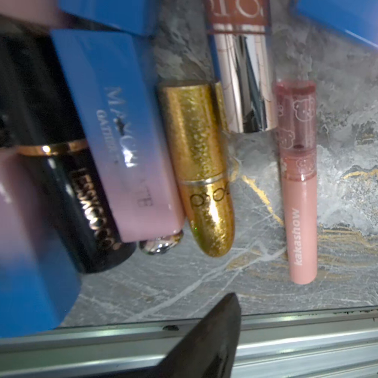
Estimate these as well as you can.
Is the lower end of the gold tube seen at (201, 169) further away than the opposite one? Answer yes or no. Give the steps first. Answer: Ends: lower (219, 256); upper (182, 79)
Axis, upper to lower (right, down, forward): [0.22, 0.90, 0.39]
Result: Yes
